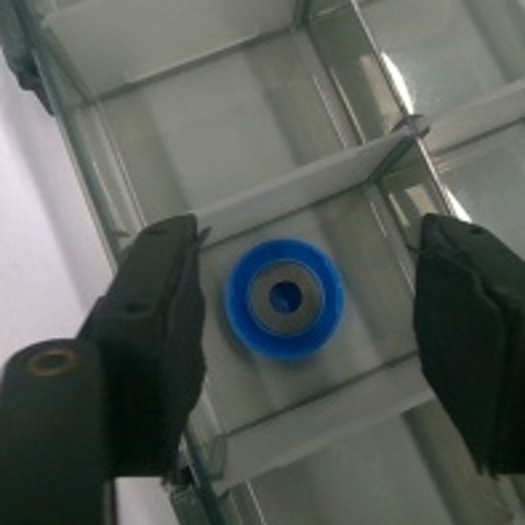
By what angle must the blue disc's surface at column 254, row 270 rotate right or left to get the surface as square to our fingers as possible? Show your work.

Normal (right, down, forward): [0.03, 0.01, -1.00]
Fingers: [-0.01, -0.37, 0.93]
Result: turn it 1° left

